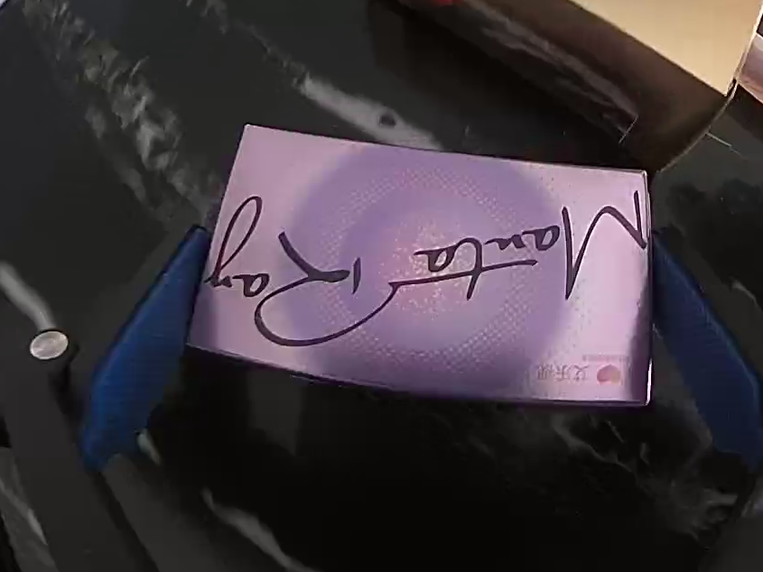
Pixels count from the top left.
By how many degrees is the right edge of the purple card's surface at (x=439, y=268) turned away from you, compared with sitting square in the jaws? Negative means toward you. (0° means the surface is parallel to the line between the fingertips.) -2
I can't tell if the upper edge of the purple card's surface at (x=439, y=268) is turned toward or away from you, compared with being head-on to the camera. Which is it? Away
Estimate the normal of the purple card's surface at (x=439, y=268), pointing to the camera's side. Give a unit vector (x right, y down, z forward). [-0.08, -0.20, -0.98]
